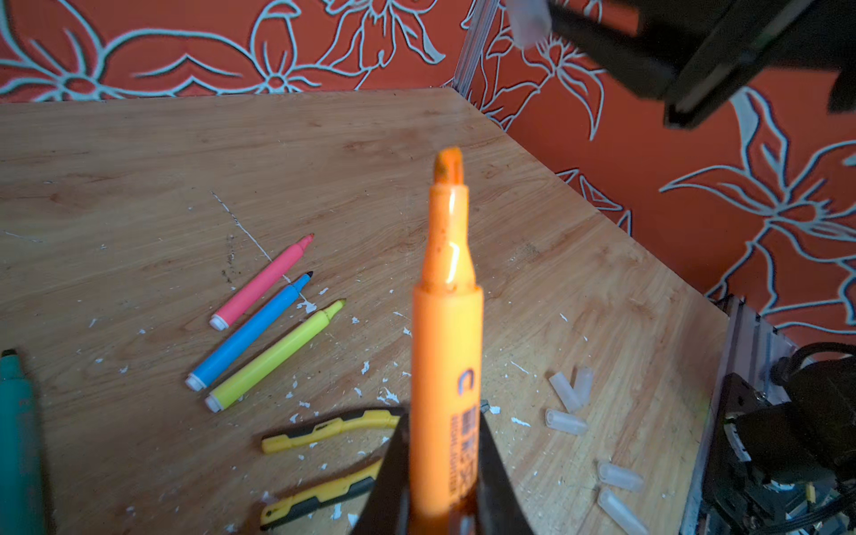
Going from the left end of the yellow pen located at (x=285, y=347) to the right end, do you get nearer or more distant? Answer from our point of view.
More distant.

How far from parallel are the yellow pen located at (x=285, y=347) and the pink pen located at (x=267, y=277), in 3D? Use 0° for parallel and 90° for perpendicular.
15 degrees.

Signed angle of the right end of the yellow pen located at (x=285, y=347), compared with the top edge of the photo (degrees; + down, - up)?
-38

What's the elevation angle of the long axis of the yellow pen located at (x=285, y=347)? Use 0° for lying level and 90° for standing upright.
0 degrees.

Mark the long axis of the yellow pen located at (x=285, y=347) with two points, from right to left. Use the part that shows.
(x=345, y=300) and (x=209, y=408)

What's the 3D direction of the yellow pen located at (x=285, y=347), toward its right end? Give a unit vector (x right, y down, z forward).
x=0.59, y=-0.50, z=0.63

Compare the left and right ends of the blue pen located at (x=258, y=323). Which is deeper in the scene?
Right.

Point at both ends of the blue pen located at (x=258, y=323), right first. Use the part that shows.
(x=312, y=272) and (x=190, y=388)

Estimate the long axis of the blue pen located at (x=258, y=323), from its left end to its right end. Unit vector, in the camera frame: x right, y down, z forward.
x=0.42, y=-0.60, z=0.68

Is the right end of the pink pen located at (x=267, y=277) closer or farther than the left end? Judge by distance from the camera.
Farther.

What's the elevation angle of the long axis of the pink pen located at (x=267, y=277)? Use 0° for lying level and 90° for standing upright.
0 degrees.

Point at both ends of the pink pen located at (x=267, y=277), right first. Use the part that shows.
(x=313, y=234) and (x=213, y=327)

